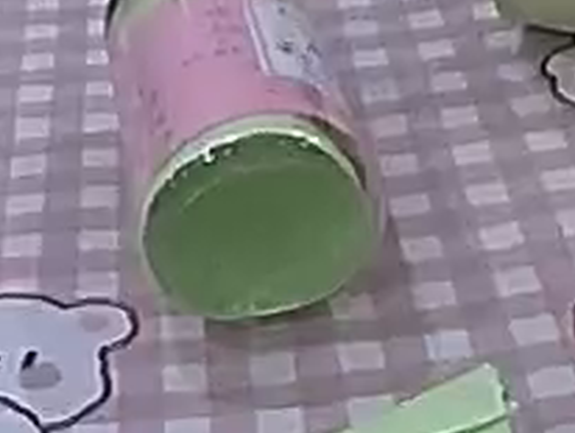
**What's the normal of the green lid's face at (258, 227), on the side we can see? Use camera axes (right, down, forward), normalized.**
[0.15, 0.48, -0.87]

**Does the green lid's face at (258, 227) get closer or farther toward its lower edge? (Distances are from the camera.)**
Farther.

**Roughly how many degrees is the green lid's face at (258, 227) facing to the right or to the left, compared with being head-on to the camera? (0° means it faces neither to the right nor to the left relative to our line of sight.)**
Right by 9°.

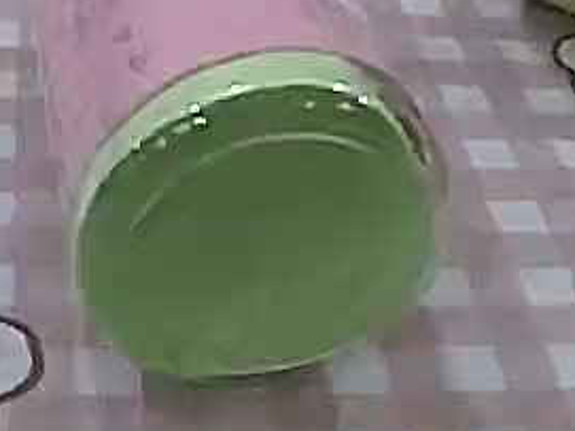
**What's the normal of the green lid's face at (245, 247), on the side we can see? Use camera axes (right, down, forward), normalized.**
[0.23, 0.57, -0.79]

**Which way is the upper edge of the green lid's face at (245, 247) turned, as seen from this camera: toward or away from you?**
Toward.

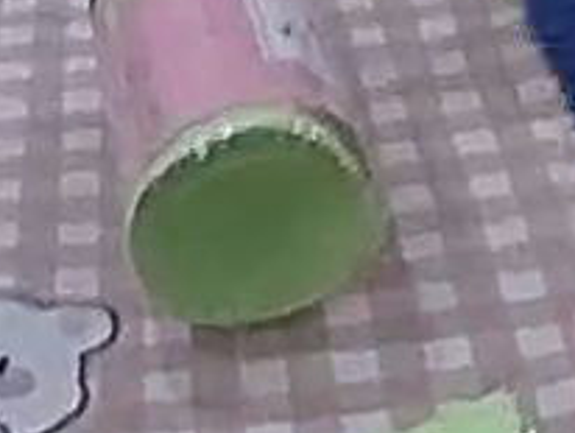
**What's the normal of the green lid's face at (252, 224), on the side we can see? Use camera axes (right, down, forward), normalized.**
[0.17, 0.51, -0.84]

